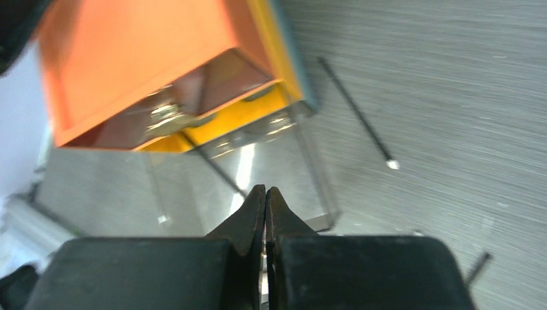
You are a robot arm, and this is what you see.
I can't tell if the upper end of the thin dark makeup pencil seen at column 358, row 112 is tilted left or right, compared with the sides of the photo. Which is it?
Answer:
Left
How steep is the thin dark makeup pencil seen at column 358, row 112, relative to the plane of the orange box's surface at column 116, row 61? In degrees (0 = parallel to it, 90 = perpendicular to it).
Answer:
0°
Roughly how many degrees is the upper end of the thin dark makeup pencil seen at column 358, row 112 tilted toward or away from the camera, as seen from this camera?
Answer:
11° away from the camera
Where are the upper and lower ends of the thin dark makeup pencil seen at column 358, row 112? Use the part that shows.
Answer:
column 319, row 56 and column 397, row 169
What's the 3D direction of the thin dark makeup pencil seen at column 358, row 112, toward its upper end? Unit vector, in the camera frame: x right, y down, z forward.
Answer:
x=-0.49, y=-0.84, z=0.22
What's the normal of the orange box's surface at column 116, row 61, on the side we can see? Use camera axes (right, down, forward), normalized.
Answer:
x=-0.37, y=-0.02, z=-0.93
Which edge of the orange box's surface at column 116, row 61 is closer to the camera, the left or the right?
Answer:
The right edge
